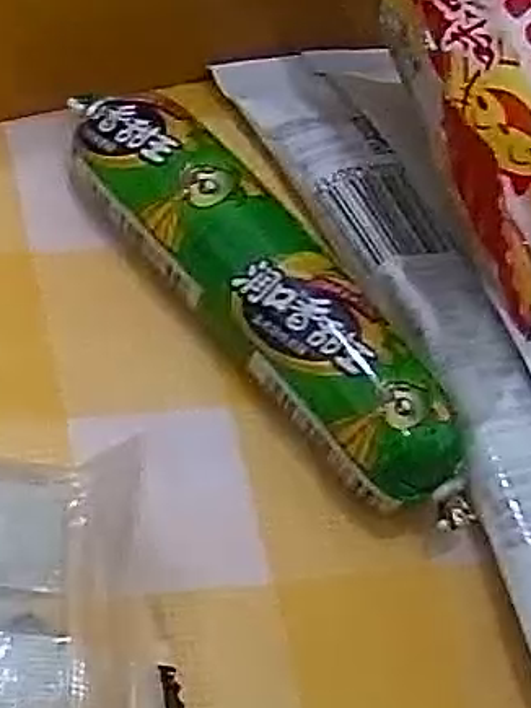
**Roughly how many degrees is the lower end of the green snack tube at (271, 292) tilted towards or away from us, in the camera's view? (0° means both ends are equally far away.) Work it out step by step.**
Ends: lower (442, 502); upper (85, 95)
Axis, upper to lower (right, down, forward): (0.63, 0.75, -0.23)
Result: Towards by 16 degrees

